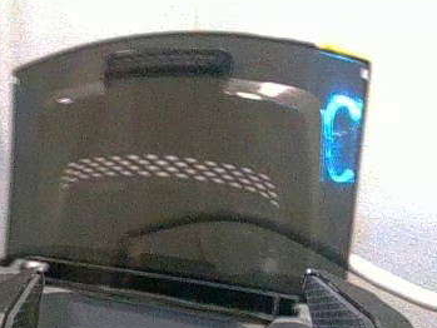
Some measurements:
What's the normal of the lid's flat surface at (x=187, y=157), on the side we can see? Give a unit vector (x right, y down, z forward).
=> x=-0.26, y=0.06, z=-0.97
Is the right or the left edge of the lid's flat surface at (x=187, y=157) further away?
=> the left edge
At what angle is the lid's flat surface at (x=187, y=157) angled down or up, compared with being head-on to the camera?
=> down by 3 deg
